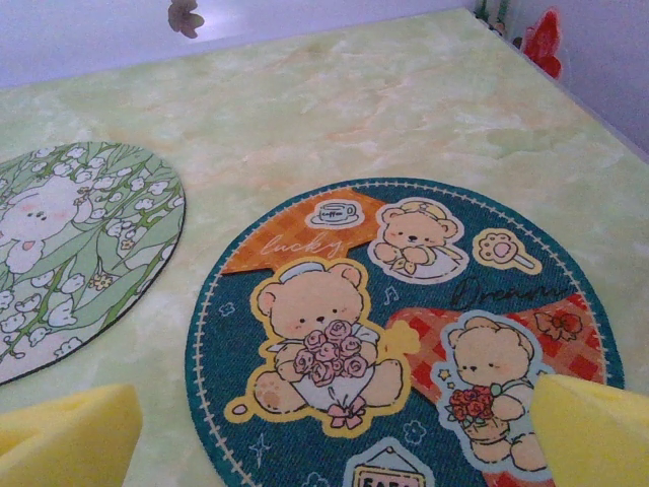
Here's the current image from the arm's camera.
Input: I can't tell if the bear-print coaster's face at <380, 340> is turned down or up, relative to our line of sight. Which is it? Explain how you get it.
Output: Normal (right, down, forward): [-0.08, -0.63, -0.77]
Result: up
